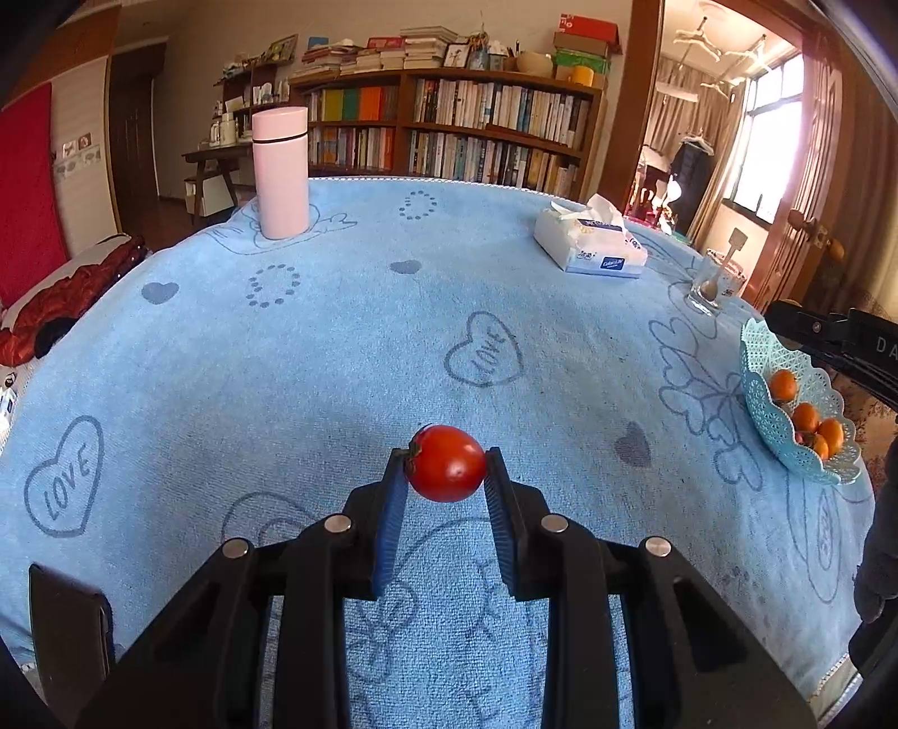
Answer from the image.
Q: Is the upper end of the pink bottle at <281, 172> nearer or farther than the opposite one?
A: nearer
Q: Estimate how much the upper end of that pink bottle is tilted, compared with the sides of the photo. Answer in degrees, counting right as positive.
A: -2
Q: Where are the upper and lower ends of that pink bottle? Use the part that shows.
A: <280, 107> and <286, 238>
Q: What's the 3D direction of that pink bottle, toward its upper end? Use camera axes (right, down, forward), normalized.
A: [0.18, -0.64, -0.75]
